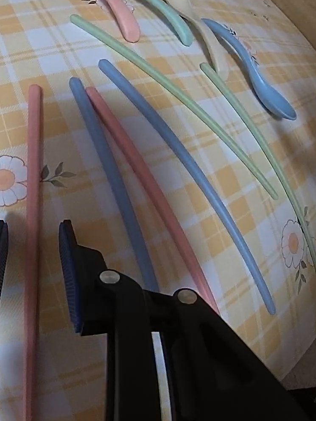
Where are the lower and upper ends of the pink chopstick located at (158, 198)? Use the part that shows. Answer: (214, 316) and (87, 87)
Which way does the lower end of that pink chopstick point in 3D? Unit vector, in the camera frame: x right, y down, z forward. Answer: x=0.50, y=0.87, z=0.02
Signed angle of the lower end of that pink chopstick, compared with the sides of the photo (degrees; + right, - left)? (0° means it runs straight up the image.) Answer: 29
